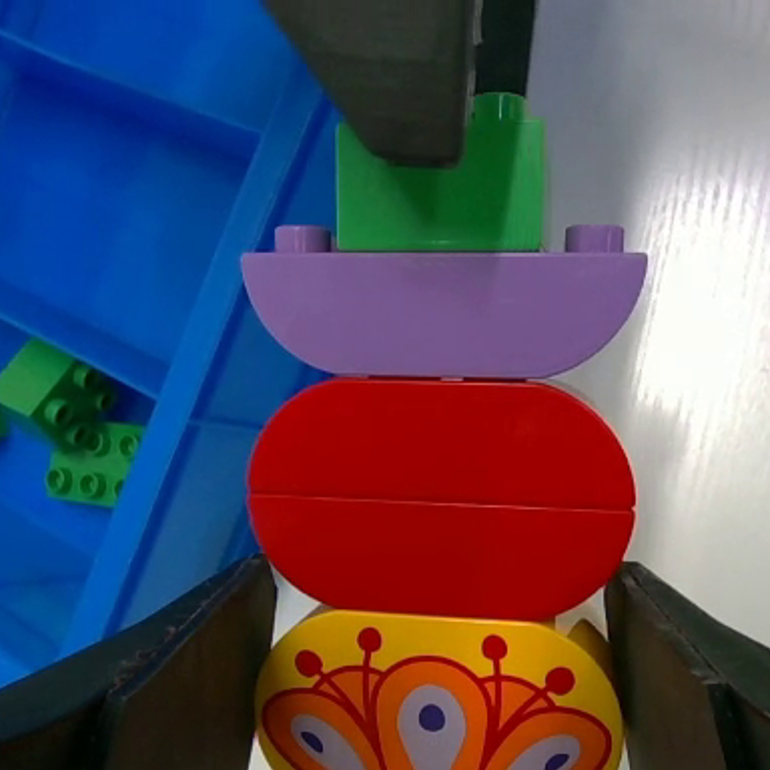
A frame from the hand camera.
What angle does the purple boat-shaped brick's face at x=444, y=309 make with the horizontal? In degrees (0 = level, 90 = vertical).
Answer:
16°.
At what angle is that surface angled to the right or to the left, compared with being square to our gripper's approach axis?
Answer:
10° to the left.
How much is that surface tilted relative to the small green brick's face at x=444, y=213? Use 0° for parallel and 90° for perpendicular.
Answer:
4°.
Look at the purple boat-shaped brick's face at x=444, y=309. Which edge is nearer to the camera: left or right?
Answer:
The right edge.
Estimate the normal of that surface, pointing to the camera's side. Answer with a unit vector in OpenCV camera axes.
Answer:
x=-0.24, y=0.11, z=-0.96
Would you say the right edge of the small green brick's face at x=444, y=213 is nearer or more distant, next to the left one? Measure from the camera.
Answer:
Nearer.
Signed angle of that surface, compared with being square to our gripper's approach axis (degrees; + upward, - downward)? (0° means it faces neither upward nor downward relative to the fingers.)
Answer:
41
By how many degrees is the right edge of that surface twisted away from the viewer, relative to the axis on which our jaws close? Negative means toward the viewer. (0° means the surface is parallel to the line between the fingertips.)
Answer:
-8
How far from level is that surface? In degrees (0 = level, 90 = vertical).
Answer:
12°.
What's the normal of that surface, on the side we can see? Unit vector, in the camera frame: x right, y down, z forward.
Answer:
x=-0.24, y=0.04, z=-0.97
